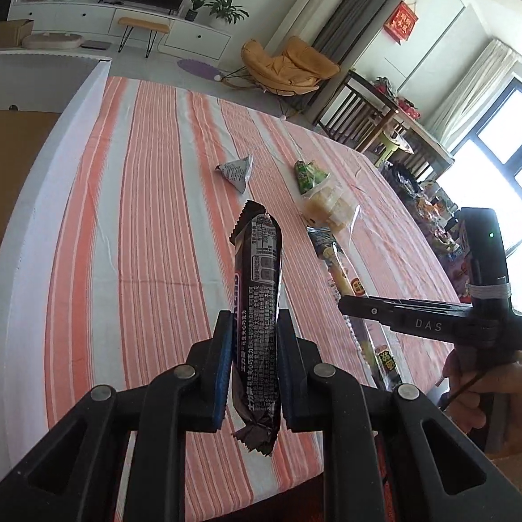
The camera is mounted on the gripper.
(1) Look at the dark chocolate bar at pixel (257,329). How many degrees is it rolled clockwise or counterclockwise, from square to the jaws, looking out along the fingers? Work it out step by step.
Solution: Ends: upper (261,201); lower (252,455)
Axis, lower to upper (right, down, forward): x=0.02, y=-0.91, z=0.42
Fingers: x=-0.04, y=-0.31, z=0.95
Result: CW by 3°
